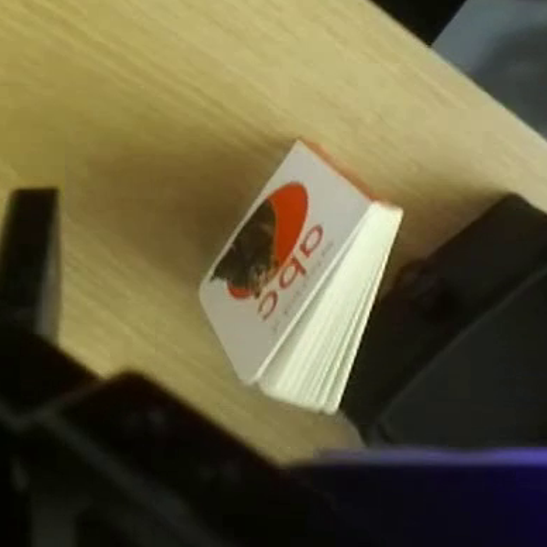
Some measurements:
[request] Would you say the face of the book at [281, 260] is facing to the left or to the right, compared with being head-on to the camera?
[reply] to the left
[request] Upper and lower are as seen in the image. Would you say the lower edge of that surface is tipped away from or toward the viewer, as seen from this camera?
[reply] toward the viewer
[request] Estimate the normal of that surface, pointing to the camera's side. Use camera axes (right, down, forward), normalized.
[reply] (-0.79, -0.45, -0.42)
